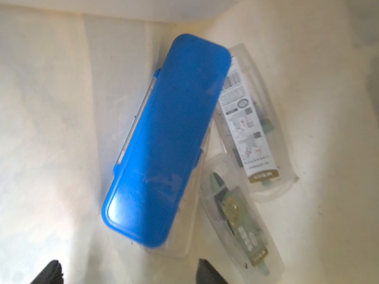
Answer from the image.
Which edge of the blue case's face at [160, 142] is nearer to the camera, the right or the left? The left edge
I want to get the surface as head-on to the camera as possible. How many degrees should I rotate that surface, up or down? Turn it down by 10 deg
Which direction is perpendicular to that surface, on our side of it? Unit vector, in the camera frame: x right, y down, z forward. [0.32, -0.17, -0.93]
